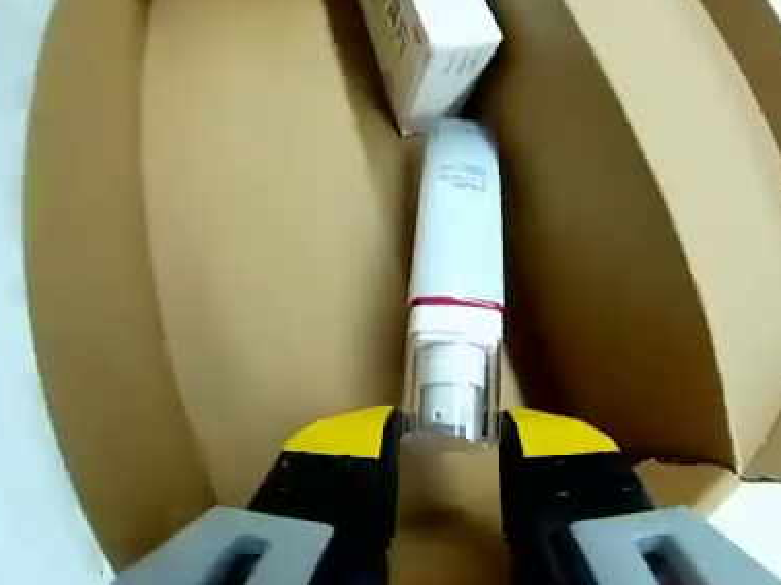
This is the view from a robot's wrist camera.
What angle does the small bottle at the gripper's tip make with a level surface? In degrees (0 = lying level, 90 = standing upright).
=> 13°
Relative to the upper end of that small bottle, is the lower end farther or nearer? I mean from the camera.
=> nearer
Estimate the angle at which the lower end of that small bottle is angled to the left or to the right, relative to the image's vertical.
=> 1° left
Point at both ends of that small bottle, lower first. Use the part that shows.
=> (452, 441) and (458, 120)
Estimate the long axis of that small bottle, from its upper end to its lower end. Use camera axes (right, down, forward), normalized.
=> (-0.09, 0.92, -0.38)
